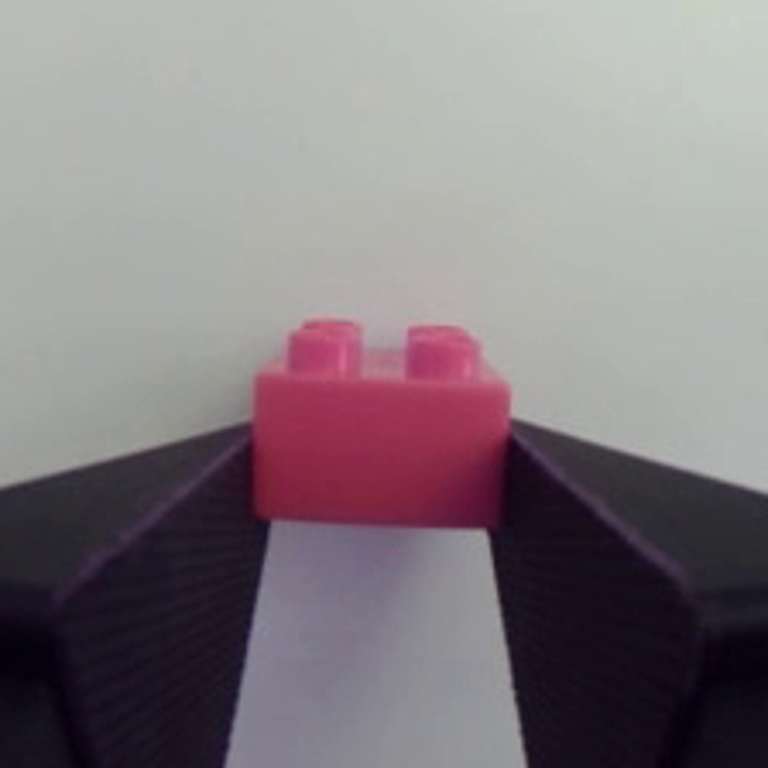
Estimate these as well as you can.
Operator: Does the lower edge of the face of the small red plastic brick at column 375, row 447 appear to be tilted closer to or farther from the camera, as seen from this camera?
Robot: Farther.
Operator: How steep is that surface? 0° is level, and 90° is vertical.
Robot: 2°.
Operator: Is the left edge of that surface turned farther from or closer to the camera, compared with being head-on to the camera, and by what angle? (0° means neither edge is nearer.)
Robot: Farther by 3°.
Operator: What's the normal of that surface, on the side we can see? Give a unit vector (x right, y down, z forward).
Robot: [-0.04, 0.19, -0.98]
